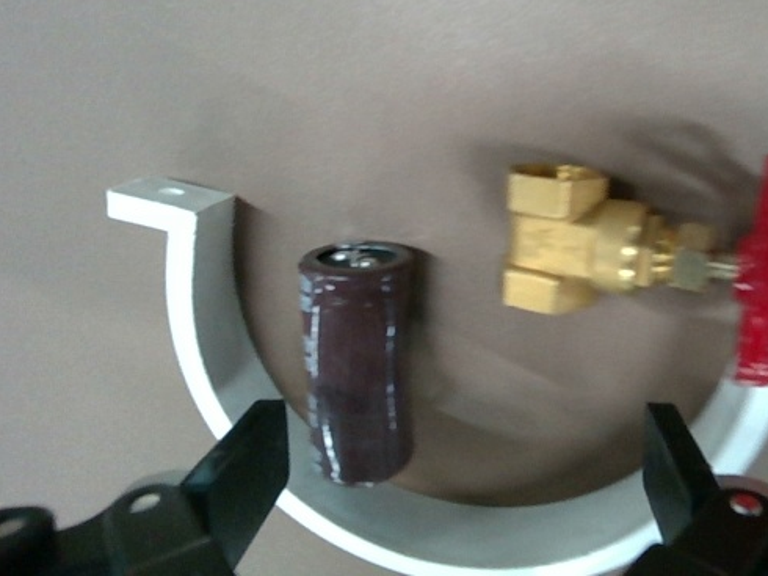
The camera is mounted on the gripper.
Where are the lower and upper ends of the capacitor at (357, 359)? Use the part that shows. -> (358, 485) and (356, 243)
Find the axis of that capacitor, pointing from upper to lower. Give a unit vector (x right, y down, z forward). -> [0.01, 0.94, 0.33]
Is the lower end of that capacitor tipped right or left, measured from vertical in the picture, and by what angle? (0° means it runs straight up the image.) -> 1° right
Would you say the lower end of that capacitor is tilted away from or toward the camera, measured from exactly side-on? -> away
